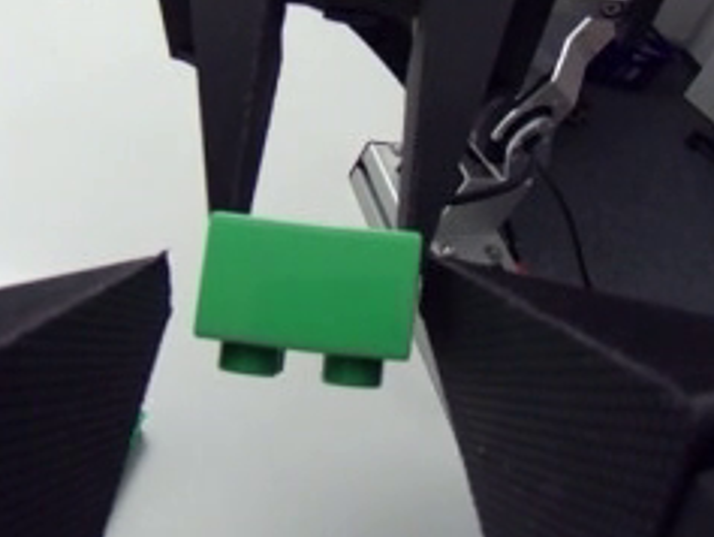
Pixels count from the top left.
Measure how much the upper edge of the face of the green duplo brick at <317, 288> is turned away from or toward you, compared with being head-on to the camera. Away by 2 degrees
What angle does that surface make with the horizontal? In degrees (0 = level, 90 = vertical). 42 degrees
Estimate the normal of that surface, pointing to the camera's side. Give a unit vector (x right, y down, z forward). [0.02, -0.06, -1.00]
